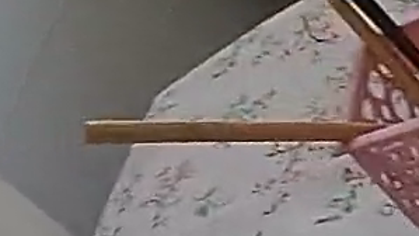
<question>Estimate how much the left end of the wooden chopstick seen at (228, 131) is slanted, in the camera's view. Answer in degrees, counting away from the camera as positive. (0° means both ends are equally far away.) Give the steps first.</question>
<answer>Ends: left (84, 133); right (372, 130)
Axis, right to left (right, down, forward): [-0.92, 0.00, -0.38]
Result: -25</answer>
